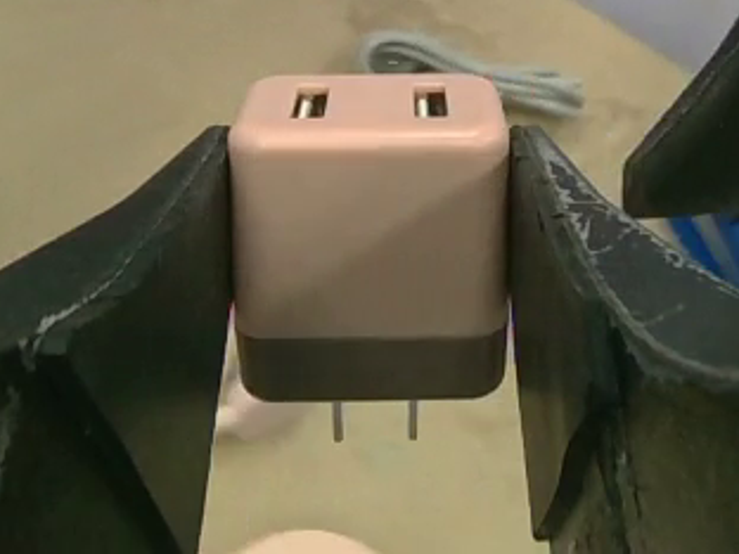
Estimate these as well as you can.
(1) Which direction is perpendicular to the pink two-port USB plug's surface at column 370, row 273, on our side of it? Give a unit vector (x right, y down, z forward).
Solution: (-0.02, 0.52, -0.85)
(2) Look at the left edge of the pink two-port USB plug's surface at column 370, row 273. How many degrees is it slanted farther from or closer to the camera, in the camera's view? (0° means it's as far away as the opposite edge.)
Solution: 1 degree farther.
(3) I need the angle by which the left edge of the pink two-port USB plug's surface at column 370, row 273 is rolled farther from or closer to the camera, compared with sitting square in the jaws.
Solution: 2 degrees closer.
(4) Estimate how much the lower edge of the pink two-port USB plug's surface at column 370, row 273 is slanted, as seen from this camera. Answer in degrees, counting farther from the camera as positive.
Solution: 31
